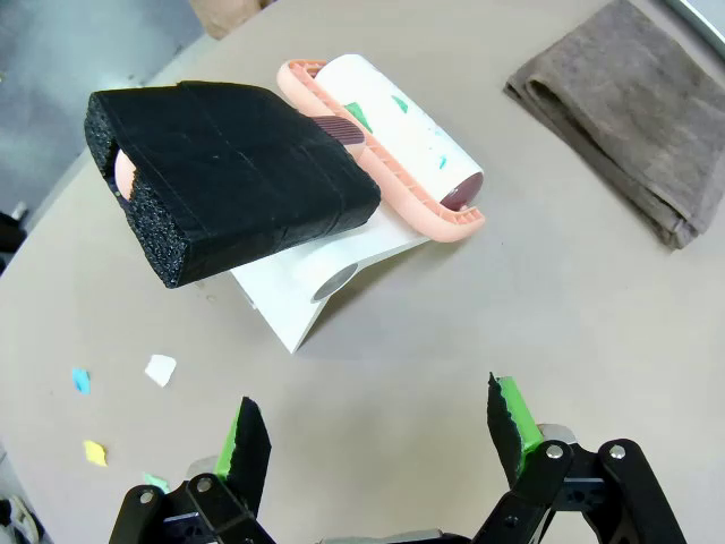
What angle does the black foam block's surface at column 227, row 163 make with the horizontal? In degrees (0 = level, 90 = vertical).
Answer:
49°
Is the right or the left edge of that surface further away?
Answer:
Right
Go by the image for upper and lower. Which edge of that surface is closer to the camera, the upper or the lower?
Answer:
Lower
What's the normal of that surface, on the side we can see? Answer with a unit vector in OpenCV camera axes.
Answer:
(0.51, -0.57, -0.65)
